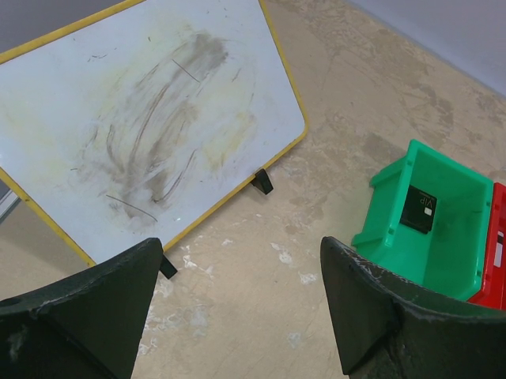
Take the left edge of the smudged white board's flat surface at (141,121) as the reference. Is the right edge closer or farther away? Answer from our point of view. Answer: Farther away.
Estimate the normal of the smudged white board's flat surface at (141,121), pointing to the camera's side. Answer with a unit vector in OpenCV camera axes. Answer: (0.56, 0.19, -0.80)
